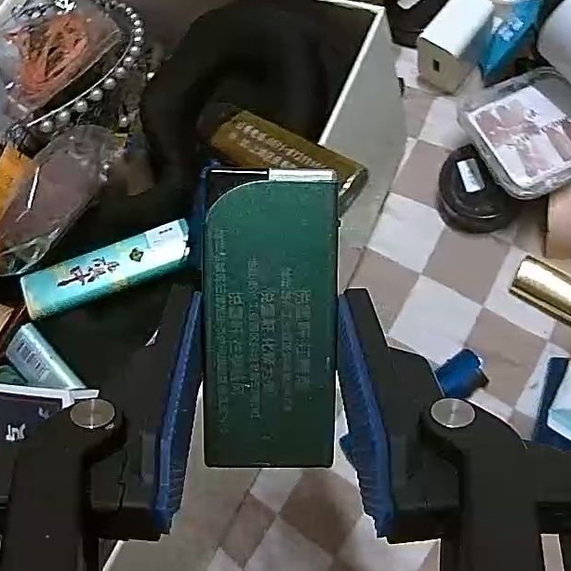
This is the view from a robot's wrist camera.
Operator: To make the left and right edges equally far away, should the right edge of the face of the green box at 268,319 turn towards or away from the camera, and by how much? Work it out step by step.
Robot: Normal (right, down, forward): x=0.05, y=0.13, z=-0.99
Result: turn it 1° towards the camera
